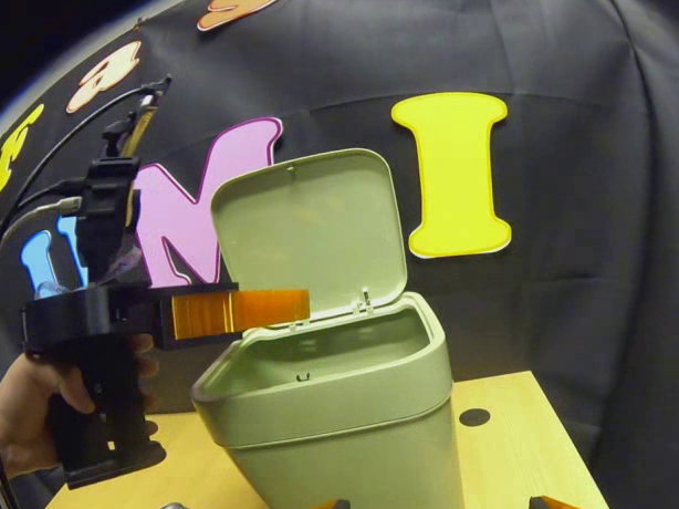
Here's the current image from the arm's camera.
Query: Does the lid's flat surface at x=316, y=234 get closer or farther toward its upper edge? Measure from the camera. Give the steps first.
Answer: Normal (right, down, forward): (-0.02, 0.26, -0.96)
Result: Closer.
